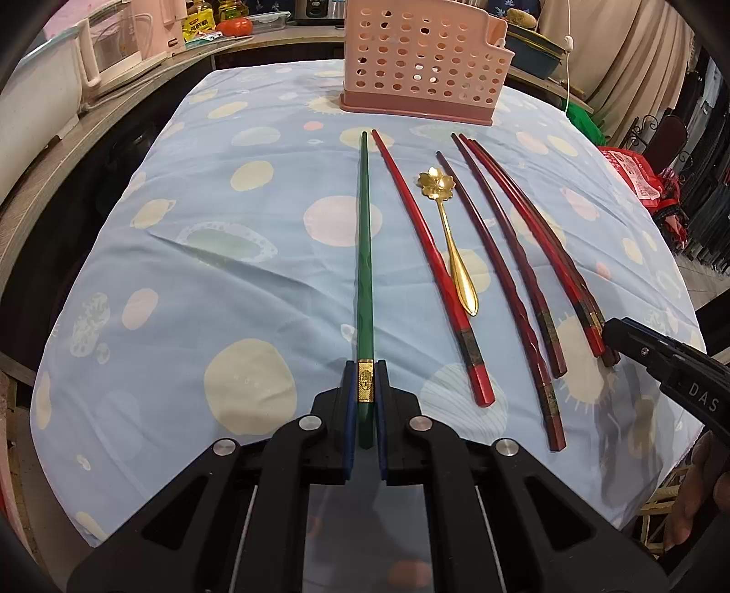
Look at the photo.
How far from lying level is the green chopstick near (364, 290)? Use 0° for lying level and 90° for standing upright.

2°

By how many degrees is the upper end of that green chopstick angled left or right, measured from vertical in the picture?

left by 1°

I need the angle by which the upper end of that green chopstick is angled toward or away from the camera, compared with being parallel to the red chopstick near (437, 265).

away by 4°

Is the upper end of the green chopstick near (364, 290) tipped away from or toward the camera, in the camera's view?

away

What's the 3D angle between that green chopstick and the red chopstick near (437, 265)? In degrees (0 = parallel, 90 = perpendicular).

12°

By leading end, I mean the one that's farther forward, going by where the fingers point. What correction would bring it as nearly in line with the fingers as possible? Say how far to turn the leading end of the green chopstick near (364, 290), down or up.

turn it down by 44°

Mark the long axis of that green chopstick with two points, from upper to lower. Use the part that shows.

(363, 132) and (366, 448)

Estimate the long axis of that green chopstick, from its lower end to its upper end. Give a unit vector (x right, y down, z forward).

x=-0.01, y=-0.86, z=0.51

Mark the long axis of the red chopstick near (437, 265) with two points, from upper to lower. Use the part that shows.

(372, 130) and (487, 406)

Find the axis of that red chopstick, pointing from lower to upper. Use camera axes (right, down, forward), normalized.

x=-0.21, y=-0.86, z=0.46

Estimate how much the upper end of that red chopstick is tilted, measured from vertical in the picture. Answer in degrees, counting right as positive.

-23

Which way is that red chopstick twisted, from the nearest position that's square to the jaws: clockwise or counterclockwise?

counterclockwise

